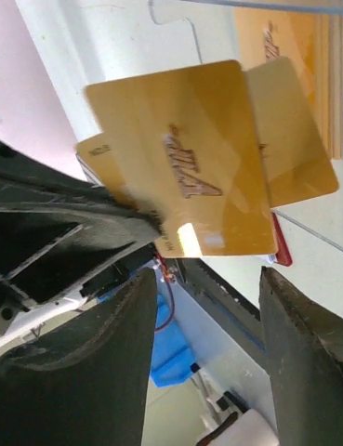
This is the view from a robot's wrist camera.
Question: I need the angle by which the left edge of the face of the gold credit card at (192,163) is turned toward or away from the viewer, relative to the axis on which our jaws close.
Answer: 11 deg away.

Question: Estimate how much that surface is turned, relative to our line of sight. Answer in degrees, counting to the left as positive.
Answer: 16

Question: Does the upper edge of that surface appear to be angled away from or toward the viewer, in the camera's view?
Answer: Toward.

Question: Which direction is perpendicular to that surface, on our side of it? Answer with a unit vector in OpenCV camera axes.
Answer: [-0.26, 0.68, -0.69]

